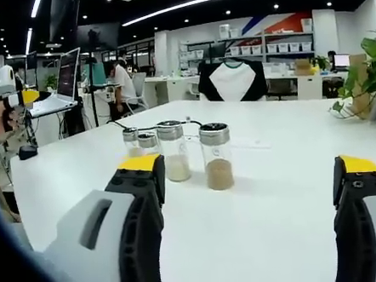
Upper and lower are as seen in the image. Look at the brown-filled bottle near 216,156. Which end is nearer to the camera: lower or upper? Upper
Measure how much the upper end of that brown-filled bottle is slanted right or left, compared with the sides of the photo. Left by 10 degrees
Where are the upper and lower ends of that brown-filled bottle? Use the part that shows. 211,122 and 223,190
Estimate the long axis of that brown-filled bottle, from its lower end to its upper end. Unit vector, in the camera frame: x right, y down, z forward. [-0.17, -0.90, -0.40]
